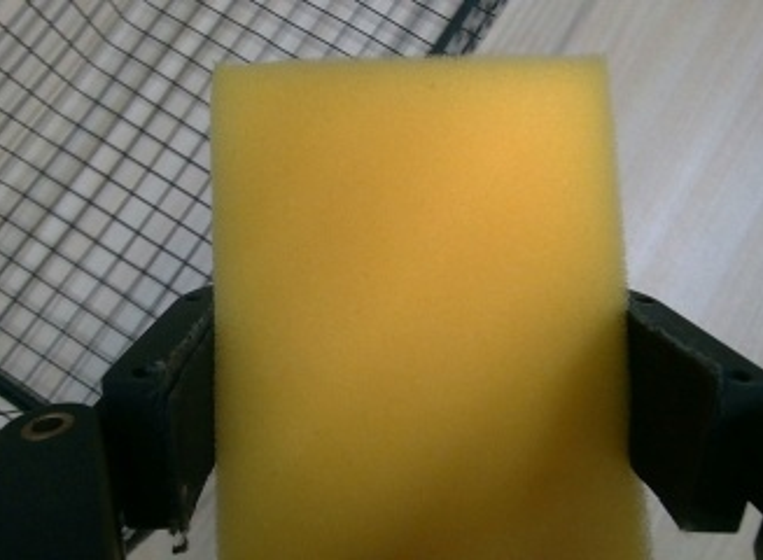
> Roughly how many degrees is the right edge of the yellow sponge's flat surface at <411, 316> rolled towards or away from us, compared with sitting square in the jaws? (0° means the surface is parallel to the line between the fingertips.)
Away by 2°
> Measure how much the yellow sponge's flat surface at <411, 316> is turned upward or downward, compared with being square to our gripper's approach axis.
Up by 19°
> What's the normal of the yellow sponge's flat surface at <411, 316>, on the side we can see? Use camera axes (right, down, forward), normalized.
x=0.06, y=-0.03, z=-1.00
